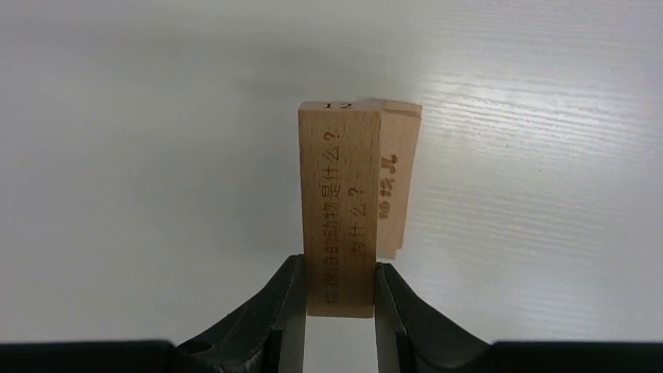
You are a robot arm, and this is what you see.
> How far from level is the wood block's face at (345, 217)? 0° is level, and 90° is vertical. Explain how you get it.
Normal (right, down, forward): [0.00, 0.33, -0.94]
Up: [-0.14, 0.20, -0.97]
Result: 11 deg.
